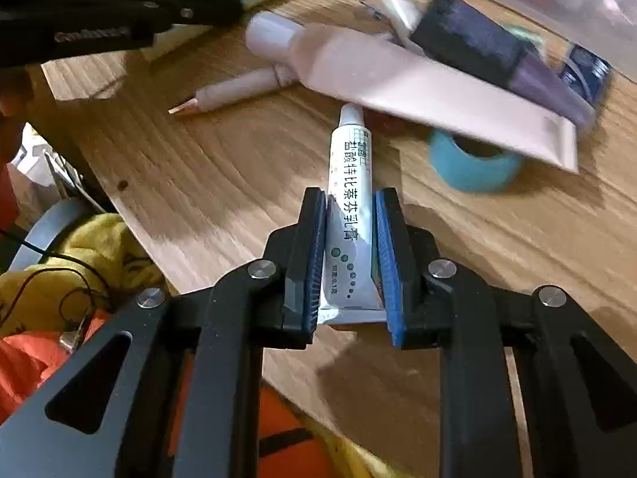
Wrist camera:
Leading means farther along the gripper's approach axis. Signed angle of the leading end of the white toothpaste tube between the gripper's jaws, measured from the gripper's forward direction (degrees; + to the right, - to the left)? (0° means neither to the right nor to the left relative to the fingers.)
-1
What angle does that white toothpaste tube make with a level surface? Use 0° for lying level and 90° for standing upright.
1°.
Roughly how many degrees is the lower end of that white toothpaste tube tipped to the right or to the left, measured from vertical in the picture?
1° right.
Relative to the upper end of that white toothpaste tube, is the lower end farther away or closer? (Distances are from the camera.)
Closer.
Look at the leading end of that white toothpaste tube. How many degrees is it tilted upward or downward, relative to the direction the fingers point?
36° up.
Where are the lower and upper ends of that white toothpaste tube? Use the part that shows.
x=351, y=323 and x=347, y=104
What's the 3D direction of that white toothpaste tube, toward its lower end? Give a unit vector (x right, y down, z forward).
[-0.03, 0.95, -0.32]
